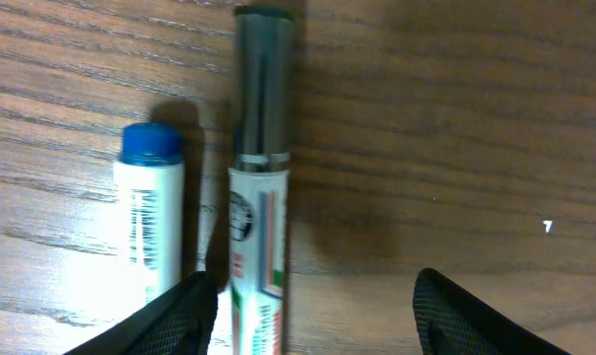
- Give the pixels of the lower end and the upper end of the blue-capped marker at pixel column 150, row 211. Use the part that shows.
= column 156, row 303 and column 145, row 123
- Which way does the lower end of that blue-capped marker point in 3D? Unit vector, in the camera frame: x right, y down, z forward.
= x=-0.04, y=0.98, z=0.22
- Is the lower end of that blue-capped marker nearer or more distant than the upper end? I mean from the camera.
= More distant
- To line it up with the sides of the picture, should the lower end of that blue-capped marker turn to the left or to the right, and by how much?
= Turn it 3 degrees left
